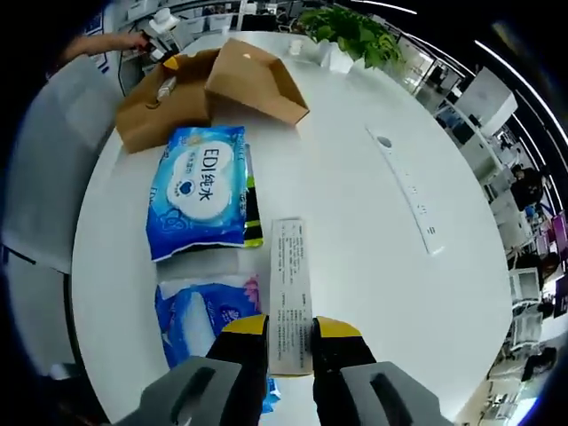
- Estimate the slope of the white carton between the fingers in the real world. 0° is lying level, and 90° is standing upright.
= 21 deg
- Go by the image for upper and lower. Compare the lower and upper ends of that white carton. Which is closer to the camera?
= lower
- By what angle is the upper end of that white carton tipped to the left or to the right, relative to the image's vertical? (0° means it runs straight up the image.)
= 0 deg
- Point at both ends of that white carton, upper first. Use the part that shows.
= (291, 218) and (290, 375)
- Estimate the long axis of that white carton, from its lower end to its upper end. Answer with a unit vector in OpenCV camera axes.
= [0.03, -0.66, 0.75]
